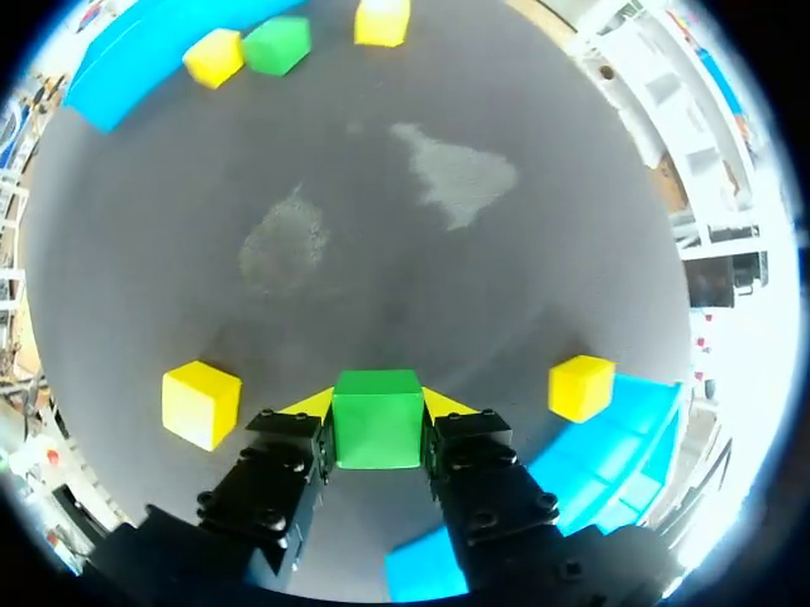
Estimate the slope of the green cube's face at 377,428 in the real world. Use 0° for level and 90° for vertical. 5°
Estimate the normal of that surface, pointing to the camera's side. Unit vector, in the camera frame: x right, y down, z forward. x=0.10, y=-0.03, z=-0.99
